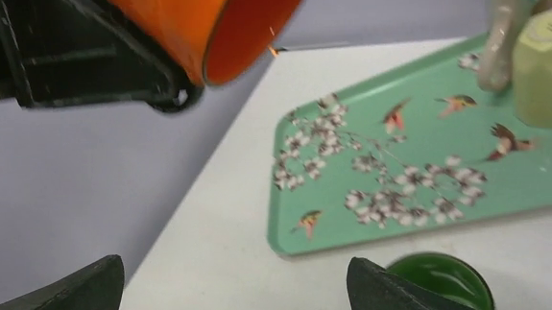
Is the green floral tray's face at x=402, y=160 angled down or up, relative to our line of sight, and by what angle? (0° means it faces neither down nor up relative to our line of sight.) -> 38° up
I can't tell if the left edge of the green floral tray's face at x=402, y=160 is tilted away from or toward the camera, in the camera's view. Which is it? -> Away
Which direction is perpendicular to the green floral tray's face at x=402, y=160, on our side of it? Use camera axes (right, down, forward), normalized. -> x=-0.50, y=-0.59, z=-0.63
